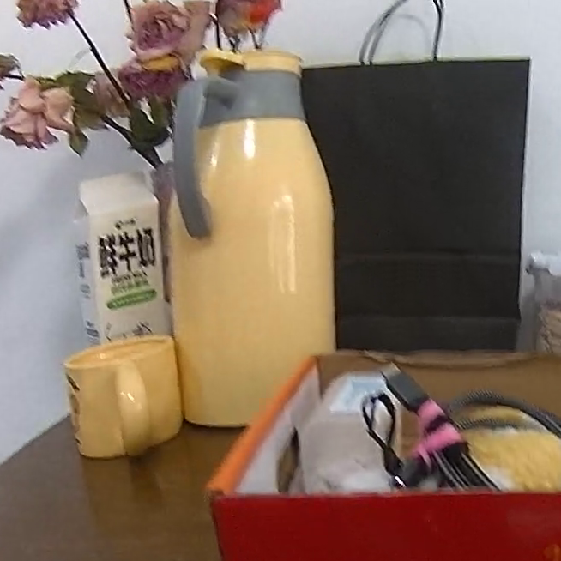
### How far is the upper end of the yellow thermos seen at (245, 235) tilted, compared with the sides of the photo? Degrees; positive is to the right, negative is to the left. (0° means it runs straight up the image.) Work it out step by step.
Ends: upper (250, 49); lower (257, 424)
Result: -1

